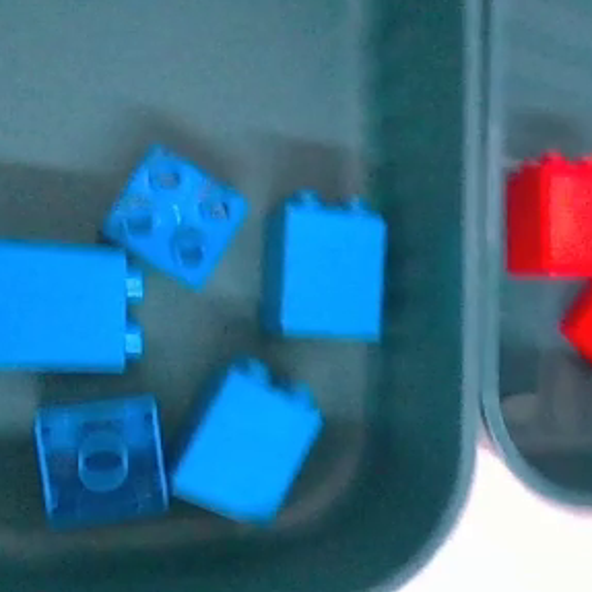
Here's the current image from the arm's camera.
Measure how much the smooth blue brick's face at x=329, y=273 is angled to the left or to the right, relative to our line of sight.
14° right
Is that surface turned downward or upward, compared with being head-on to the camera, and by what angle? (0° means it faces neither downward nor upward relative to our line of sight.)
3° up
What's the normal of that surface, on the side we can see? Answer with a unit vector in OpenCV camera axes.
[0.21, -0.03, -0.98]
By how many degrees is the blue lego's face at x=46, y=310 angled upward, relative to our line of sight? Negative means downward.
-1
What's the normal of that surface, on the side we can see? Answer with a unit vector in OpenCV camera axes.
[0.25, -0.01, -0.97]
